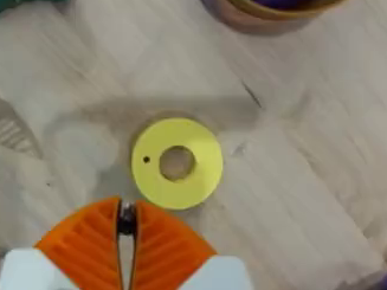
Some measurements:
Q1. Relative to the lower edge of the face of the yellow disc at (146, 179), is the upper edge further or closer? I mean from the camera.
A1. Closer

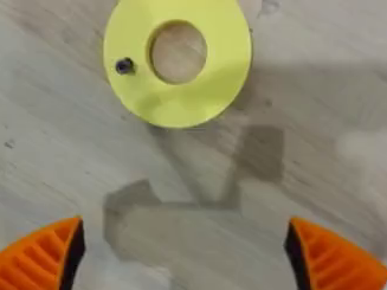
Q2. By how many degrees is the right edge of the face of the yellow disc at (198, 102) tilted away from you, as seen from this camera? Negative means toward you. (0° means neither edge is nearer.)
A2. -4

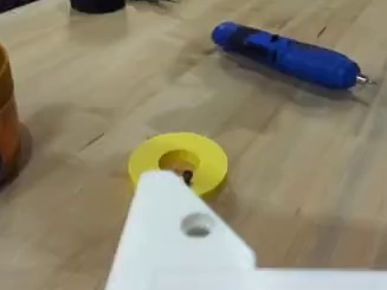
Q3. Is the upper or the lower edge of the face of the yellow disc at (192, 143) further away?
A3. The upper edge

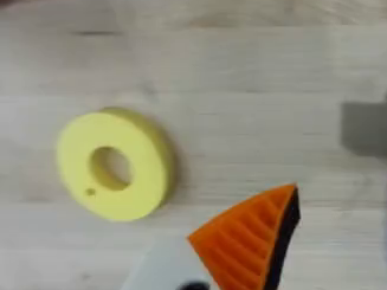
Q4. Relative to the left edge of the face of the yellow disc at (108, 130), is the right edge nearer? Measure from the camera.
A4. Yes

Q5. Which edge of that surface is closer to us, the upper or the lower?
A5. The upper edge

